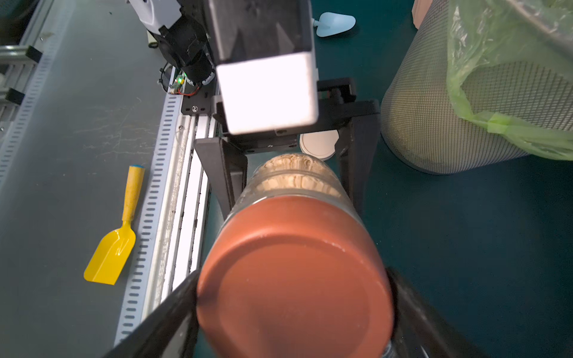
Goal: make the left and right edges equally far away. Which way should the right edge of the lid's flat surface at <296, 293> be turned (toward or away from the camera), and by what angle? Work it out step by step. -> Normal (right, down, forward): x=-0.06, y=0.29, z=-0.96
Result: turn it away from the camera by 2 degrees
